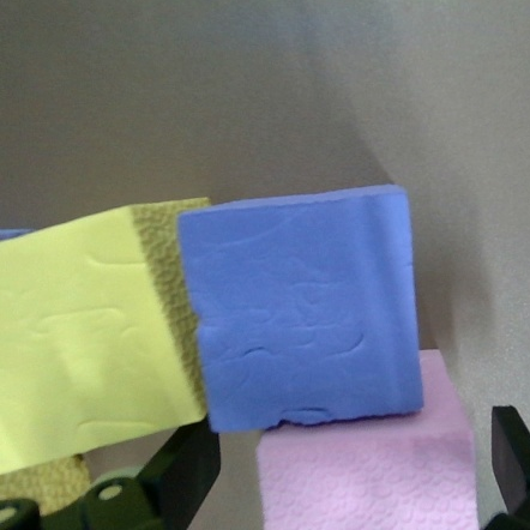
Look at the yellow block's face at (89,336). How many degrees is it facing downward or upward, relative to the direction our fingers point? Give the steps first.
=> Normal (right, down, forward): x=-0.23, y=0.15, z=-0.96
Fingers: x=0.24, y=-0.16, z=0.96
Result: 1° upward
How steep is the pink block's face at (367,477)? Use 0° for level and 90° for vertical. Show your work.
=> Normal (right, down, forward): x=-0.24, y=0.09, z=-0.97
Up: x=-0.23, y=0.16, z=-0.96
Result: 4°
